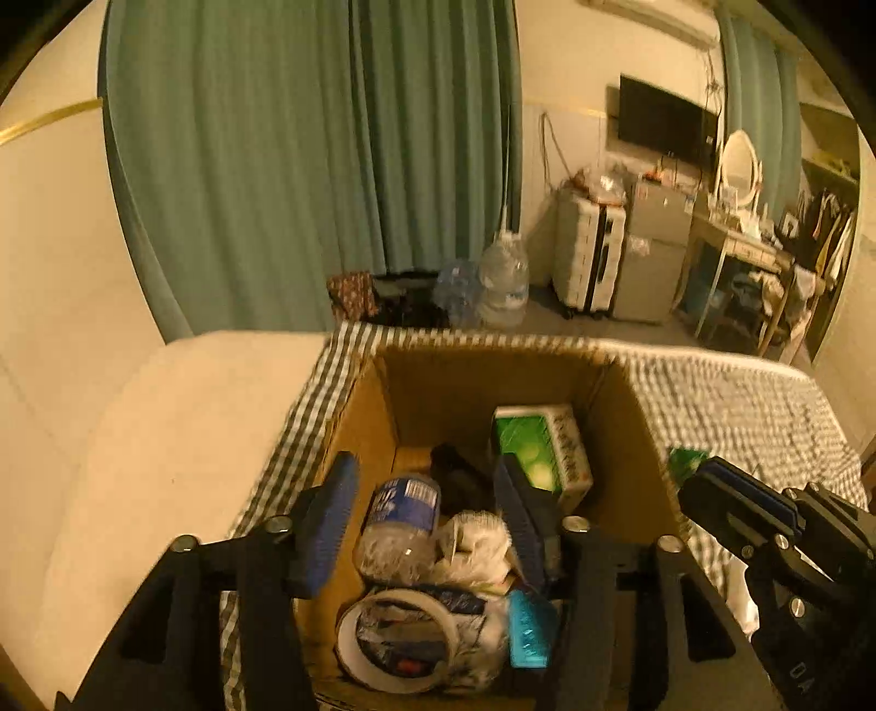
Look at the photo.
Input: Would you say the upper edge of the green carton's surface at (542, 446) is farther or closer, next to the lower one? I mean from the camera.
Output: Farther.
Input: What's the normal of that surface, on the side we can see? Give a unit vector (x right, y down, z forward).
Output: x=-0.03, y=-0.74, z=-0.67
